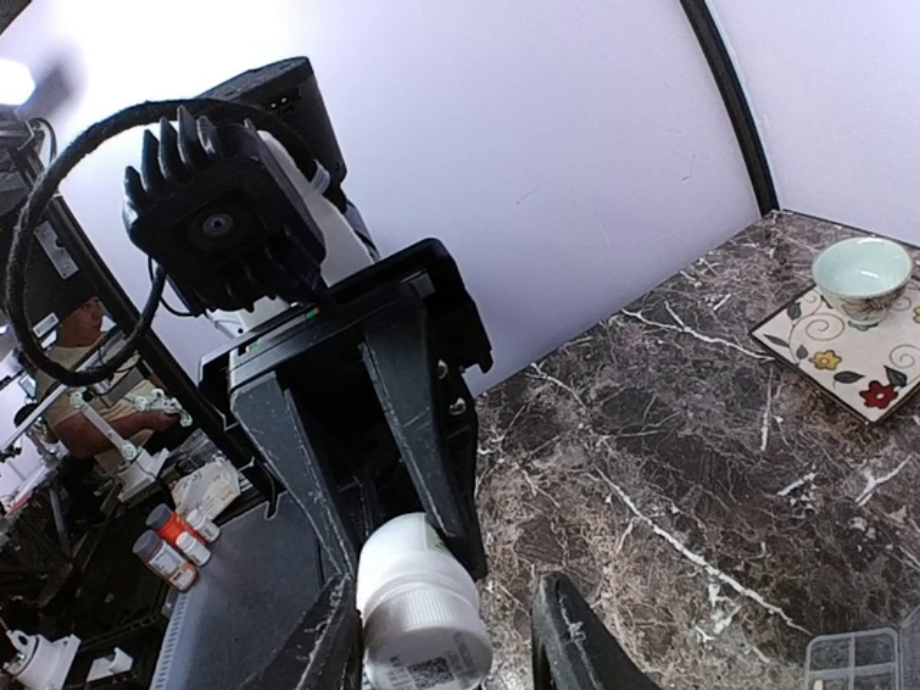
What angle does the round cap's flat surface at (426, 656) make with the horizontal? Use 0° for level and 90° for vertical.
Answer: 75°
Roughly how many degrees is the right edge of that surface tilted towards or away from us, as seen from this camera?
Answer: 10° away
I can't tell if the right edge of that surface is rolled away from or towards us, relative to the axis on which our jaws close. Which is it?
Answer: Away
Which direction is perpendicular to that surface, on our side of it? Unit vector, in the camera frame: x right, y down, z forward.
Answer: [0.20, 0.07, -0.98]
